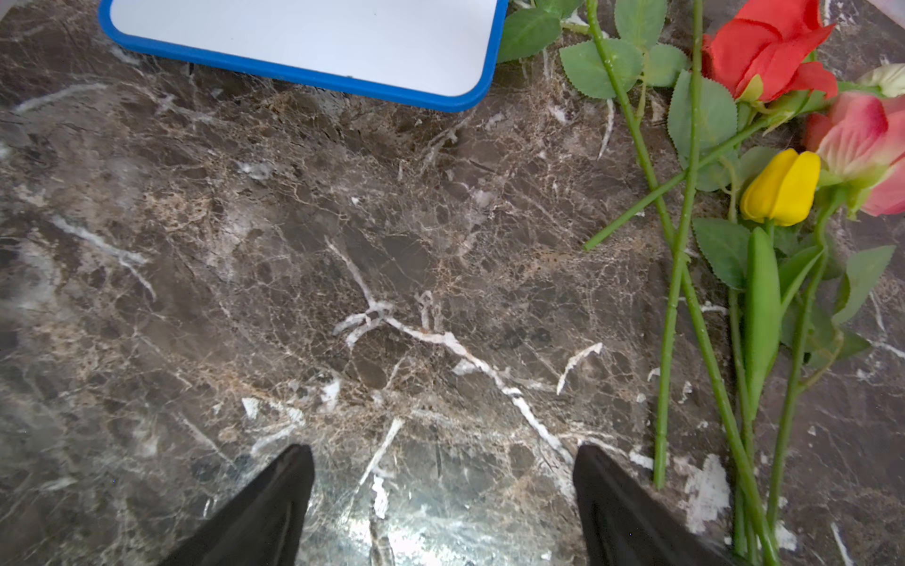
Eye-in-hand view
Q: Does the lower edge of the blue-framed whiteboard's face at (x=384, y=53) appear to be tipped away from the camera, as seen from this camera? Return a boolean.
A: false
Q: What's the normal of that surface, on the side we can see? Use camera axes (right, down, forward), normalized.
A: (0.00, -0.17, -0.99)
